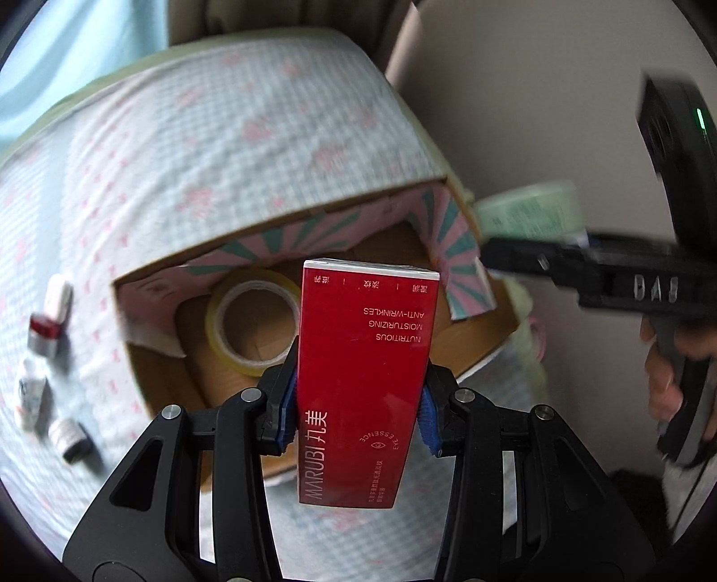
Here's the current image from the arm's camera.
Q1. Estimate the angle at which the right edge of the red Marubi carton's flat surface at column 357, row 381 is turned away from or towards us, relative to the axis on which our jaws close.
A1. 0°

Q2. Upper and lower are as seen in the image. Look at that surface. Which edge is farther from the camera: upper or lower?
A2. lower

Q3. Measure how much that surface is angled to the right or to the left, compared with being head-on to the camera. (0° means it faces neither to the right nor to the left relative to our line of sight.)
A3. 1° right

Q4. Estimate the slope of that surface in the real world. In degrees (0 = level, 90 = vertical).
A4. 23°

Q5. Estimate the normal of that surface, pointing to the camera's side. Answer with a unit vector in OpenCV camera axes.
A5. x=0.02, y=0.12, z=-0.99

